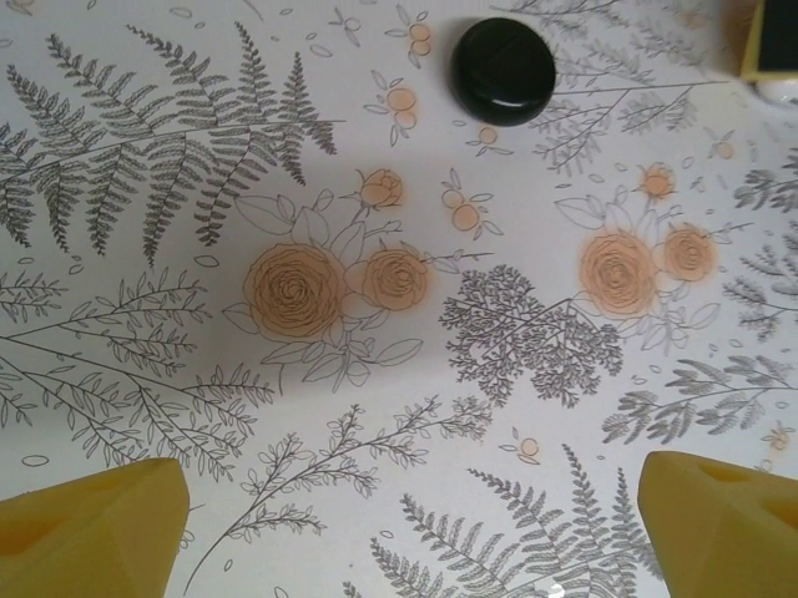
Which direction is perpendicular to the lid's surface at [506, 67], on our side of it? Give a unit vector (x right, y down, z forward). x=0.19, y=-0.14, z=-0.97
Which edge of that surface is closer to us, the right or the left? The left edge
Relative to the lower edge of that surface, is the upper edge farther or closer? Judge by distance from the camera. Farther
